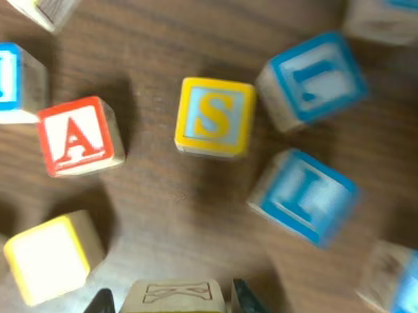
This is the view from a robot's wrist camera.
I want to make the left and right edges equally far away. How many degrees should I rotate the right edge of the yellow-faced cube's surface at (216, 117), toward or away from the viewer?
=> turn it 4° toward the viewer
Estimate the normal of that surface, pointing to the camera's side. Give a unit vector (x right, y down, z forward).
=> (0.05, -0.06, -1.00)
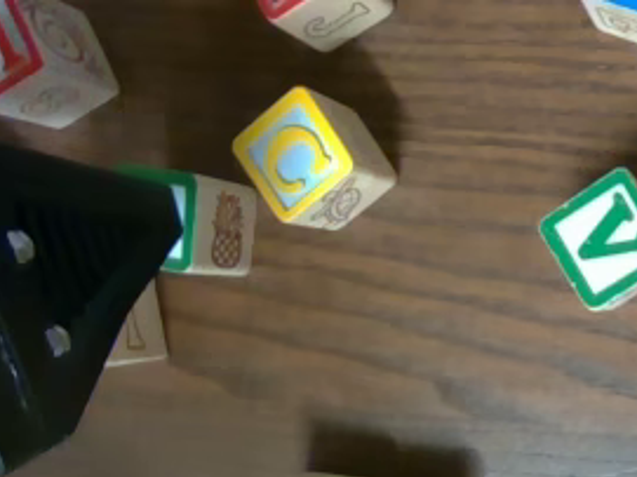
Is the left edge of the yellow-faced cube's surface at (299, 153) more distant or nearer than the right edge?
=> more distant
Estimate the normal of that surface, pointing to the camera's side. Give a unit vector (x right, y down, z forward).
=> (-0.52, -0.04, -0.85)
